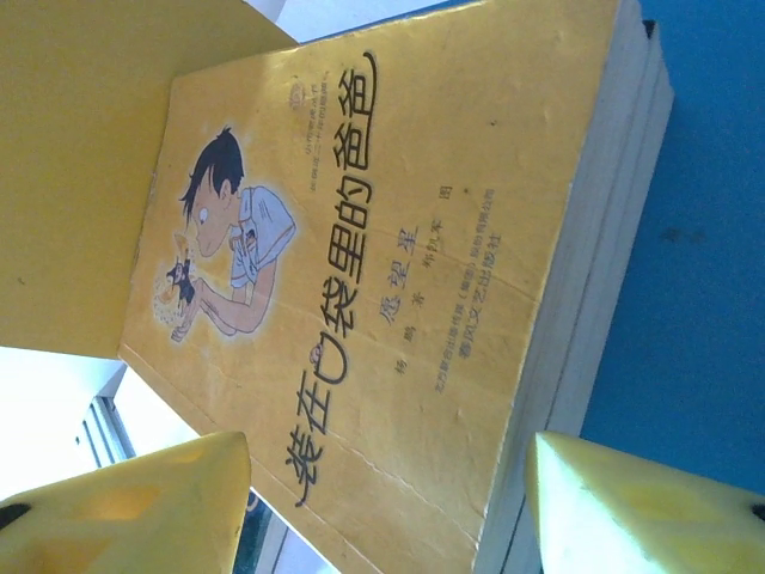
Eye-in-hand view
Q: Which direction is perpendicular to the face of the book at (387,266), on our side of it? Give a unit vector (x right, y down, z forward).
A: (-0.68, -0.12, -0.72)
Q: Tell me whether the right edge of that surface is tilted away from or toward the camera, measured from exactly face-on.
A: toward the camera
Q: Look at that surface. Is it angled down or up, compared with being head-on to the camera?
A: up
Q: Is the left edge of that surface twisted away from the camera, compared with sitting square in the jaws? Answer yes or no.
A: yes
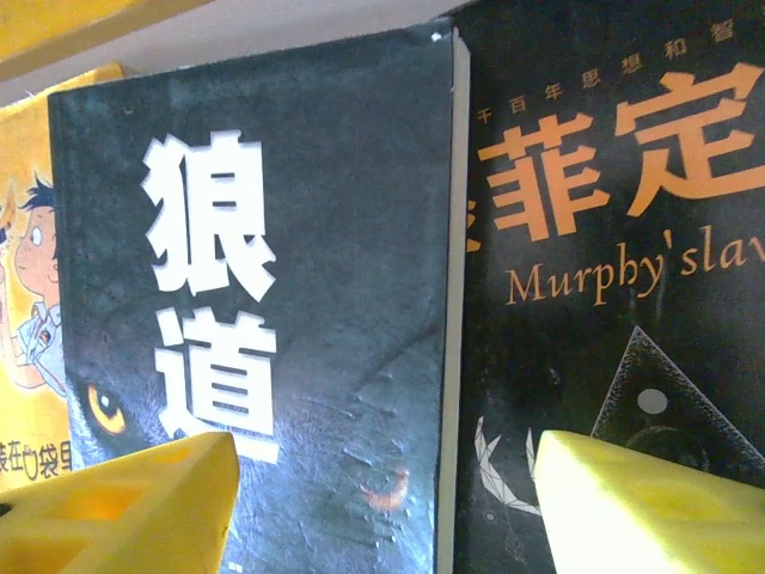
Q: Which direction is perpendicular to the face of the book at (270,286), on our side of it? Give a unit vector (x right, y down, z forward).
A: (-0.43, 0.14, -0.89)
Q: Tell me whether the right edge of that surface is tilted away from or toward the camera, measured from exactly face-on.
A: toward the camera
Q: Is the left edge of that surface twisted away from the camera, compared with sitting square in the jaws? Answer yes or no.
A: yes
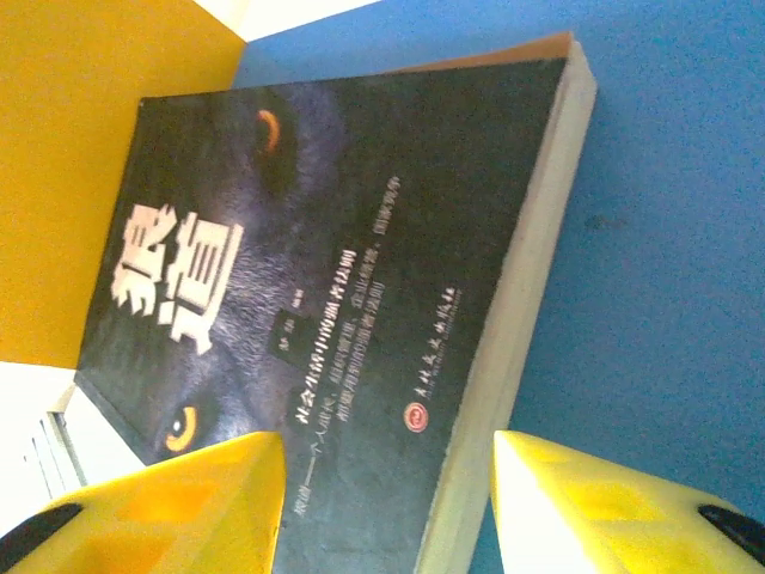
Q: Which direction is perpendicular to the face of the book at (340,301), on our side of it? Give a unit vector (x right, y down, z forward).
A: (-0.61, -0.19, -0.77)
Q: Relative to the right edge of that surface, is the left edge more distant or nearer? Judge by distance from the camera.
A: more distant
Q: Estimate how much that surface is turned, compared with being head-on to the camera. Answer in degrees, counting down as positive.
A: -13
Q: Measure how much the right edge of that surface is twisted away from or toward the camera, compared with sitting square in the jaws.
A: toward the camera by 38 deg
